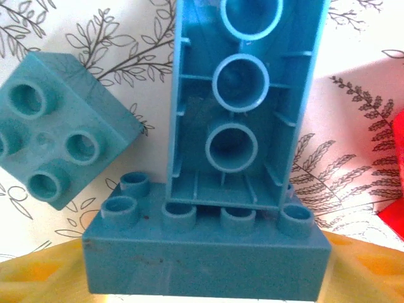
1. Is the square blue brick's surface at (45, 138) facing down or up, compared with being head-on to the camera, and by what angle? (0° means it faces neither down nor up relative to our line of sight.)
Down by 19°
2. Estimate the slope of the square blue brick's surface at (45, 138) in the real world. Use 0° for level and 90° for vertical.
1°
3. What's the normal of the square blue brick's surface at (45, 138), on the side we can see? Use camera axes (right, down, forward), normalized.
[0.01, 0.33, -0.94]
